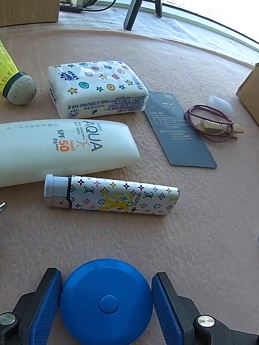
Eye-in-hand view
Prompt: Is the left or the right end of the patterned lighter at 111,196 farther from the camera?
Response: right

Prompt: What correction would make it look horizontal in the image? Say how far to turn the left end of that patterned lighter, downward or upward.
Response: turn it down by 6 deg

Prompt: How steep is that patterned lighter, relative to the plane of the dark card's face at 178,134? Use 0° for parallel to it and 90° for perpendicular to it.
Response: 1 deg

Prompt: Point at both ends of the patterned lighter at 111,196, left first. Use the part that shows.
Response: 44,189 and 178,203

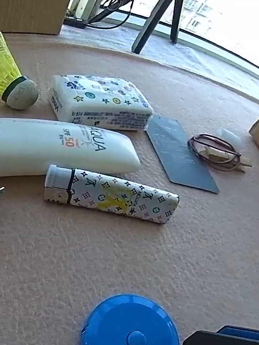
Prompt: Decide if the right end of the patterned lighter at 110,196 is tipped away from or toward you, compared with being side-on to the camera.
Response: away

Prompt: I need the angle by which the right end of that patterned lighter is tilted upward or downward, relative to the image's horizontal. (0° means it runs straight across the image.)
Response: down by 13 deg

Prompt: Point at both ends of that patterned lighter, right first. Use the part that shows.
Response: 176,212 and 44,182

